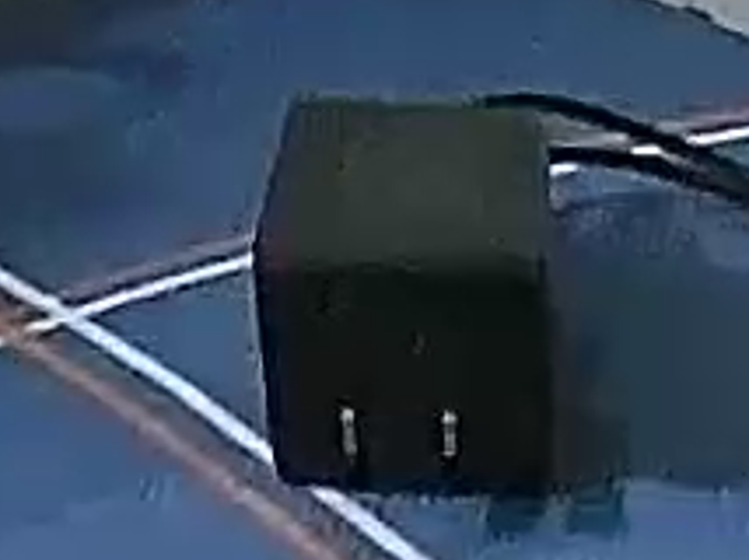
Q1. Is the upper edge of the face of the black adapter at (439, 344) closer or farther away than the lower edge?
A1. closer

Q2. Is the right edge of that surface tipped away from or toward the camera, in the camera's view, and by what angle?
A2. 1° away

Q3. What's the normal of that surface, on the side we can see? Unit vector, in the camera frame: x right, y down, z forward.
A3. (0.00, 0.39, -0.92)

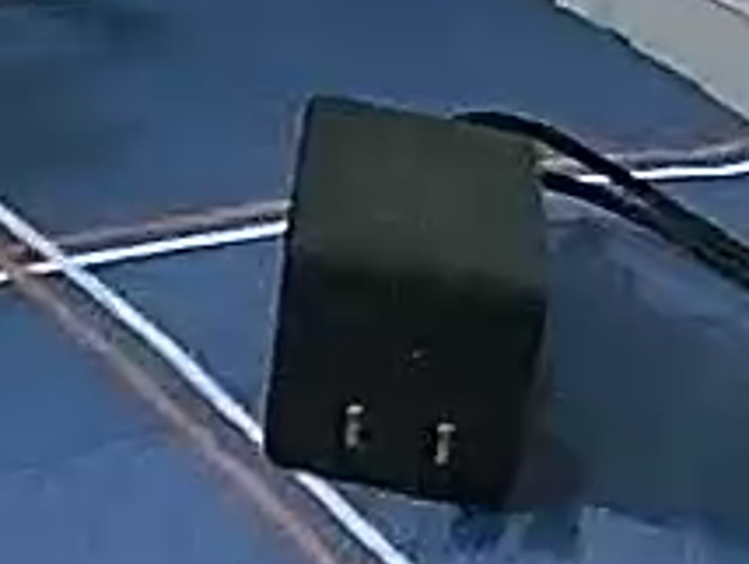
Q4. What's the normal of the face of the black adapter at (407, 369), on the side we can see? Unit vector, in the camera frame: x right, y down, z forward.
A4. (0.01, 0.40, -0.92)

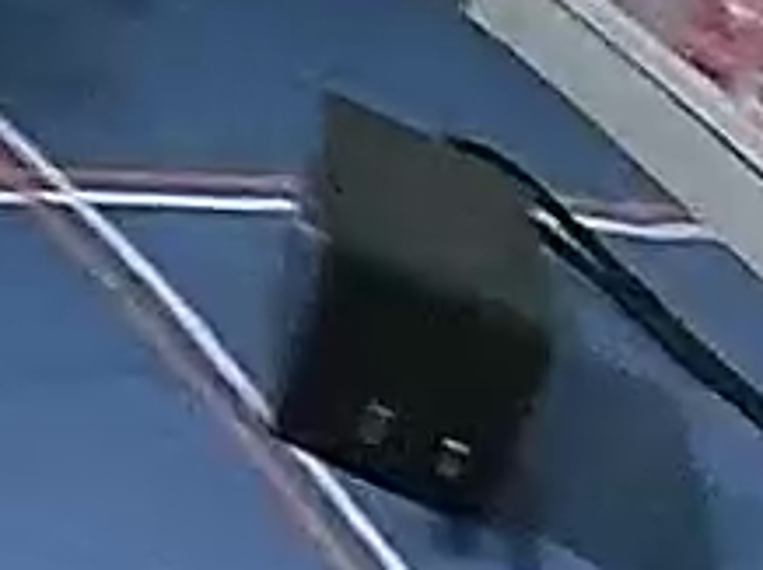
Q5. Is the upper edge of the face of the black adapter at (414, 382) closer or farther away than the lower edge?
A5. closer

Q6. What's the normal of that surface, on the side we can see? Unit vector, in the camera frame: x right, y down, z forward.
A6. (0.03, 0.39, -0.92)

